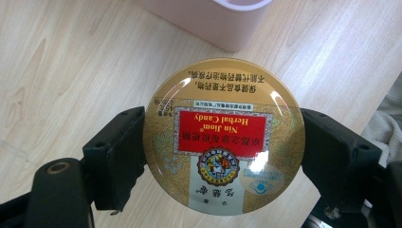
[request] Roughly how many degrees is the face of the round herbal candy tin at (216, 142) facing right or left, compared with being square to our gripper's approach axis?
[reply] left by 5 deg
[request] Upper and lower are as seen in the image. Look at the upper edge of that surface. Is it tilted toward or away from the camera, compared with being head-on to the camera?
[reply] toward the camera
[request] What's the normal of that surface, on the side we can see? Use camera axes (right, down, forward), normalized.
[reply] x=-0.08, y=0.12, z=-0.99
